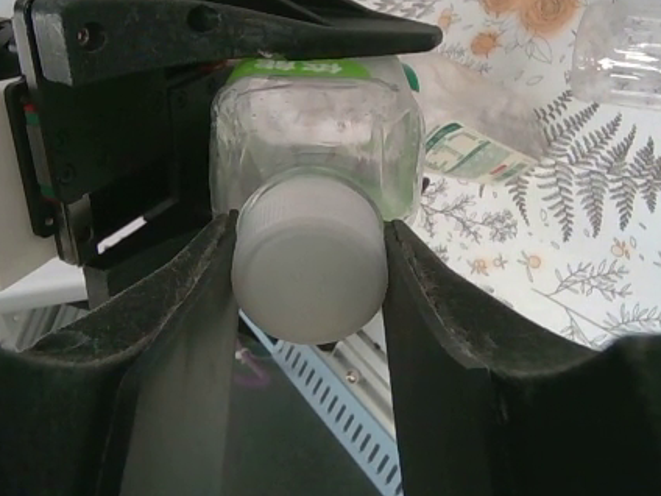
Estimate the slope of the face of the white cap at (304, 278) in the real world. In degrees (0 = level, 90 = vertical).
50 degrees
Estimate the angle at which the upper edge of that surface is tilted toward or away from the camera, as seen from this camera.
25 degrees toward
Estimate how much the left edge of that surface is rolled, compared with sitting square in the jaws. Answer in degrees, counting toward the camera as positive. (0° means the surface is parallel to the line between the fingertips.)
2
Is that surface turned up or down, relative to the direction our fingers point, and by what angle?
37 degrees up
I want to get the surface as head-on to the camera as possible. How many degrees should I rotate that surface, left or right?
0 degrees
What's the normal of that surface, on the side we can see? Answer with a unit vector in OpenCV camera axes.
(0.04, 0.38, -0.92)
